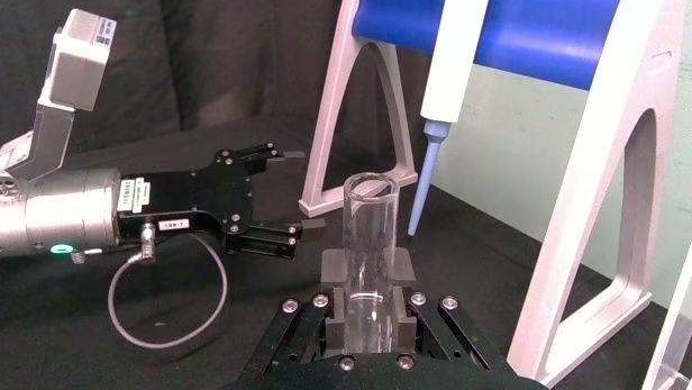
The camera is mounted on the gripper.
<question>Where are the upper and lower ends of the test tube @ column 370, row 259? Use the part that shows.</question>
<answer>column 371, row 173 and column 368, row 354</answer>
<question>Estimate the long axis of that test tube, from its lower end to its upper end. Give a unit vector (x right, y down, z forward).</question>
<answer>[0.00, -0.91, -0.41]</answer>
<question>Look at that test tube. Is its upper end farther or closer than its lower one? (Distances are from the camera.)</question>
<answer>Closer</answer>
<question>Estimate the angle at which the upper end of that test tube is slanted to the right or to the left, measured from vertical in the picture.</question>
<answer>1 deg right</answer>
